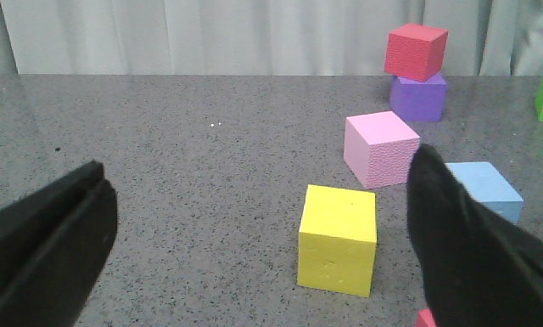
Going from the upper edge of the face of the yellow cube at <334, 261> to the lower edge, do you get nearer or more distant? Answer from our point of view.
more distant
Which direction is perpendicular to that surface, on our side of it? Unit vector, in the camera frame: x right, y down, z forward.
x=-0.21, y=0.58, z=-0.79
